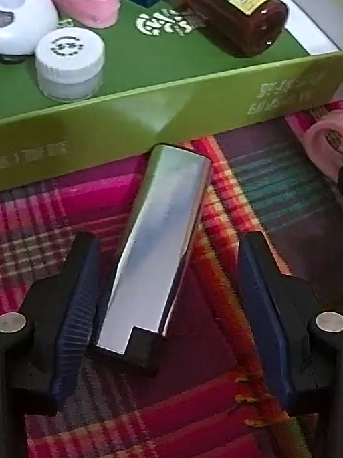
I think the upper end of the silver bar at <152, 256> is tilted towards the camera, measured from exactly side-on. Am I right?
no
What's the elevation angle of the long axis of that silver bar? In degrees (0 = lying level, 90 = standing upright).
2°
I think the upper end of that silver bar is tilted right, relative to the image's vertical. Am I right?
yes
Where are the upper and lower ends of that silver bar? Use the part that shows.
<181, 148> and <122, 363>
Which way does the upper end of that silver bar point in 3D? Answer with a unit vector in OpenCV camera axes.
x=0.21, y=-0.86, z=0.47
